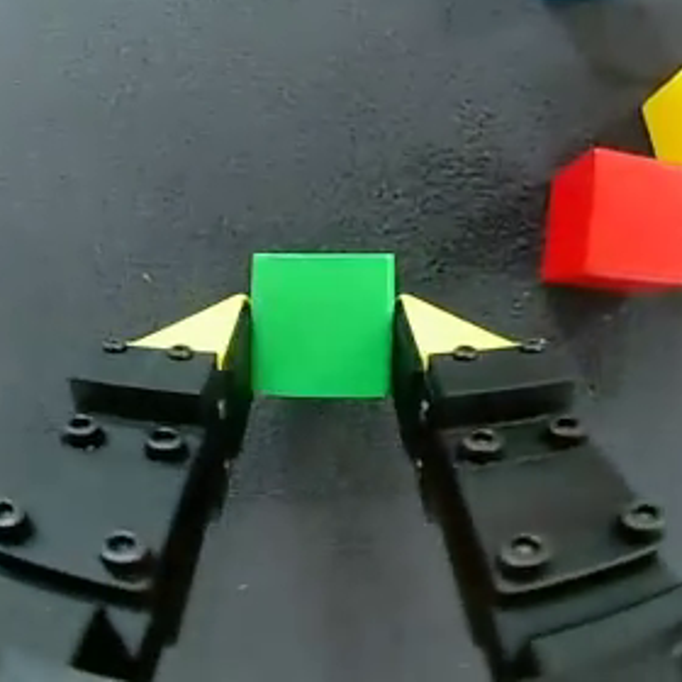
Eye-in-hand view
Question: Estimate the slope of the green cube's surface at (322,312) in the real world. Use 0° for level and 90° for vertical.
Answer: 10°

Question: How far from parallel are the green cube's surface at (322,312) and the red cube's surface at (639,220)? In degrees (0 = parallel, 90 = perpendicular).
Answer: 9°

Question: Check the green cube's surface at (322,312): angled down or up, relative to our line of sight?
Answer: up

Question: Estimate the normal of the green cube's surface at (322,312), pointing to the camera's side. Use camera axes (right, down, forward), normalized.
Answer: [0.01, -0.09, -1.00]

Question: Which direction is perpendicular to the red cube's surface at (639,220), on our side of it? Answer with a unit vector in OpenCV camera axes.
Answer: [-0.04, 0.06, -1.00]

